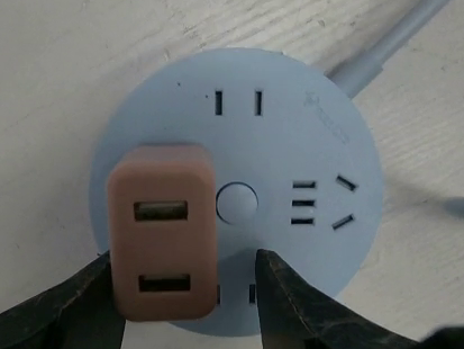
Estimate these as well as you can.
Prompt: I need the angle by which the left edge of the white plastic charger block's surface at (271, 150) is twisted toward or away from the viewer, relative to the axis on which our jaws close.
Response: Toward the viewer by 2°.

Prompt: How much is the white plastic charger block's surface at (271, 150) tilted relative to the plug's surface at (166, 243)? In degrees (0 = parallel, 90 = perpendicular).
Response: 1°.

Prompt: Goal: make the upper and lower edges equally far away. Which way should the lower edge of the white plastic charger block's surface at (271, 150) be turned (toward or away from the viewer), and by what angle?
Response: Turn it toward the viewer by 6°.

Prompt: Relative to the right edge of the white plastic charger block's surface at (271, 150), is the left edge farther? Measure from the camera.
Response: No.

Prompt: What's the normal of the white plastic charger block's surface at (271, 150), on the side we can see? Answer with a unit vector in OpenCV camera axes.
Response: x=0.07, y=0.16, z=-0.98

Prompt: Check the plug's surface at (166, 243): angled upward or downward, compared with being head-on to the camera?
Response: Downward.

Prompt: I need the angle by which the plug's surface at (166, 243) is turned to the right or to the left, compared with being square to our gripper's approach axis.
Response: To the right by 2°.

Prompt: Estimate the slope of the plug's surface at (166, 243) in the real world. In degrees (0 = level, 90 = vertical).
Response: 1°.

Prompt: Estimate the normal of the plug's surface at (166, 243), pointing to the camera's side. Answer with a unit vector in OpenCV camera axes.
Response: x=0.07, y=0.14, z=-0.99

